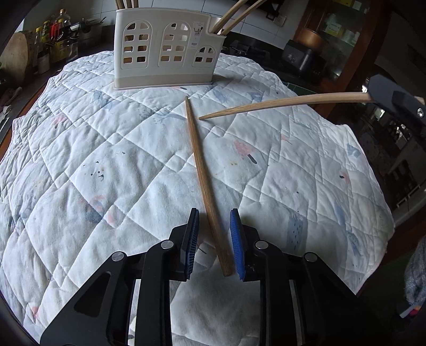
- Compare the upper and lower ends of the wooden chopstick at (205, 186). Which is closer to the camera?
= the lower end
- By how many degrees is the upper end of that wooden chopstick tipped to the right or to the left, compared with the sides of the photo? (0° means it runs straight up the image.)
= to the left by 13°
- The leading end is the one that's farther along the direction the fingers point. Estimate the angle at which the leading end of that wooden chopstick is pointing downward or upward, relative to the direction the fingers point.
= upward by 41°
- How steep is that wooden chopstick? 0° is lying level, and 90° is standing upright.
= 1°
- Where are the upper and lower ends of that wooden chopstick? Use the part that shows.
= (186, 96) and (228, 275)
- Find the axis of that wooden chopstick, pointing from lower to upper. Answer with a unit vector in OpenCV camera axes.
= [-0.22, -0.81, 0.54]
